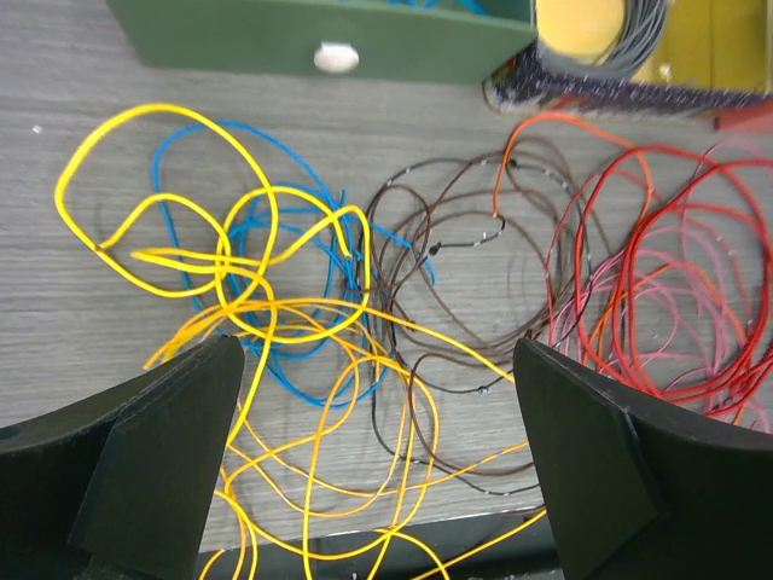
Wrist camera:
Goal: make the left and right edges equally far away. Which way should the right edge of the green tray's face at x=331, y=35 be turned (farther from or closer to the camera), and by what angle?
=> turn it closer to the camera by 4 degrees
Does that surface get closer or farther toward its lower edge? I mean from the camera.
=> farther
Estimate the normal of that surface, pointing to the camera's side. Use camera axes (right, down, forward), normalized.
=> [0.05, 1.00, 0.03]
